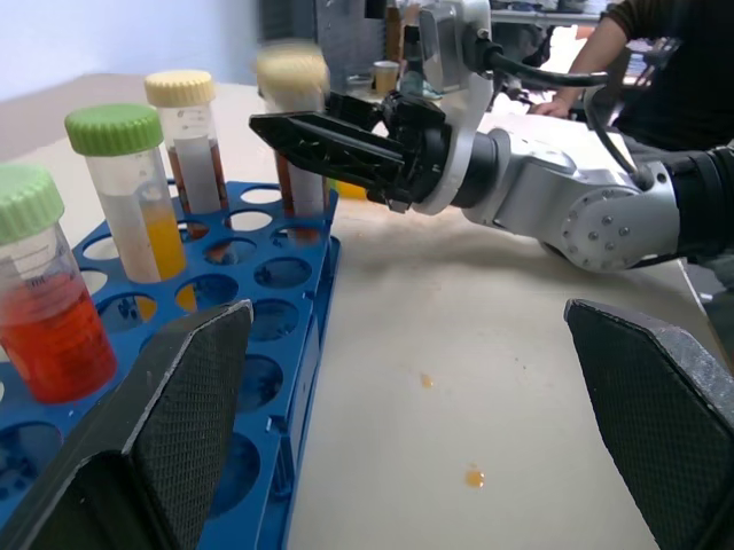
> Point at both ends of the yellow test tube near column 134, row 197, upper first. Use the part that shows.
column 108, row 104 and column 159, row 281
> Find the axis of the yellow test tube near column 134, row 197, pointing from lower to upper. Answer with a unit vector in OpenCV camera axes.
x=0.06, y=-0.79, z=-0.61
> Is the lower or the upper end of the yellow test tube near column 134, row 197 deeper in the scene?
Lower.
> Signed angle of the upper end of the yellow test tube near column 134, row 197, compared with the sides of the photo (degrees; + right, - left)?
-16
